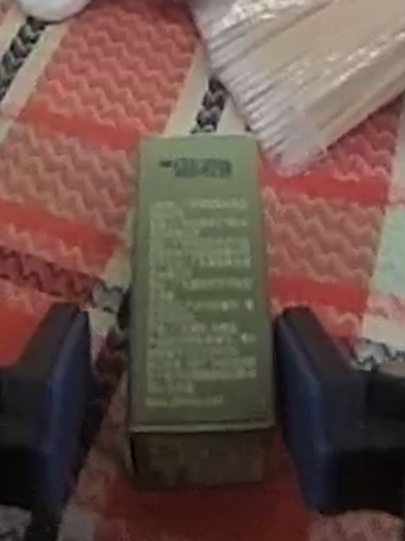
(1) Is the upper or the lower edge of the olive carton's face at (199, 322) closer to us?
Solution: Lower.
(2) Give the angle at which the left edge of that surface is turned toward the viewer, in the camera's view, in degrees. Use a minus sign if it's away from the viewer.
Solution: -3
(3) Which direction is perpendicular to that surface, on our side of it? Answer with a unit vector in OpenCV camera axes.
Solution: [-0.04, -0.58, -0.81]
